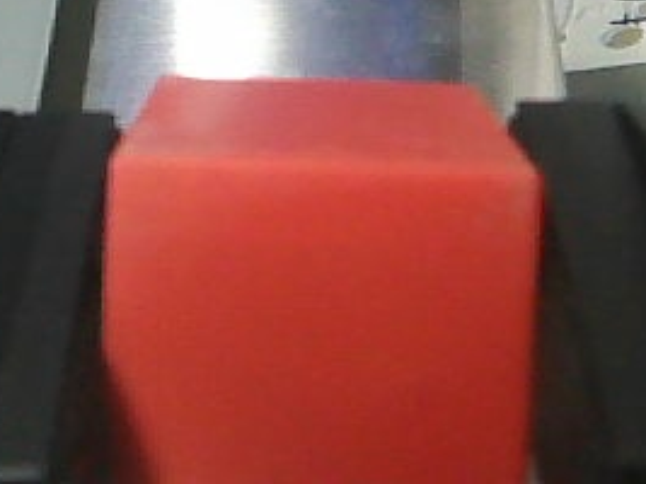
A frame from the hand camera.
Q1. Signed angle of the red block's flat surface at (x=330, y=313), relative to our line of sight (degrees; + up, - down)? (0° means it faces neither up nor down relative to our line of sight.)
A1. -24

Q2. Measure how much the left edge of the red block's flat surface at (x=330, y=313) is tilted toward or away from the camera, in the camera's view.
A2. toward by 4°

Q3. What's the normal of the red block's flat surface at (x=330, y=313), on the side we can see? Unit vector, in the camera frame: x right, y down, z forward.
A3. [0.07, 0.35, -0.93]

